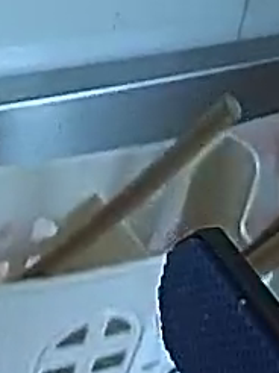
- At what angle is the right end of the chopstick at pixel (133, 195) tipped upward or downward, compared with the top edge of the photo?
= upward by 40°
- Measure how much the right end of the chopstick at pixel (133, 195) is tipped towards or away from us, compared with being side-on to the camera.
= towards us by 28°
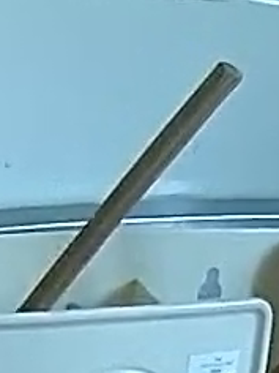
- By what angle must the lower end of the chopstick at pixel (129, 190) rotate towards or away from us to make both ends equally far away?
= turn it towards us by 18°
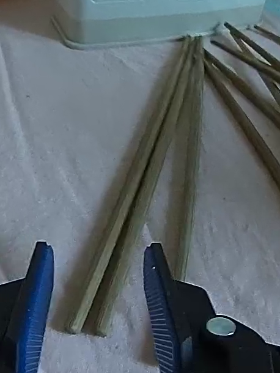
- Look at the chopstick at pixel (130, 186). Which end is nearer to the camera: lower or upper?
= the lower end
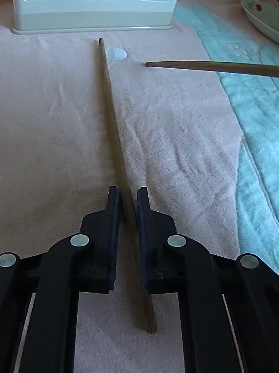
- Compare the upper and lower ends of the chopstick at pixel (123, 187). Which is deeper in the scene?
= the upper end
